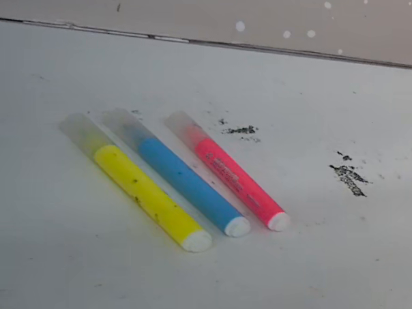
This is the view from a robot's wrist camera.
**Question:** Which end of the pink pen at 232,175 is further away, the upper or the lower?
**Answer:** upper

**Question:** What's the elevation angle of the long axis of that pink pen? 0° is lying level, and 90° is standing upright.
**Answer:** 1°

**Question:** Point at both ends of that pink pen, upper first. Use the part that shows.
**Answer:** 172,114 and 285,228

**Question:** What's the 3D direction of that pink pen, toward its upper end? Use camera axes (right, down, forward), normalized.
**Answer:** x=-0.40, y=-0.52, z=0.75

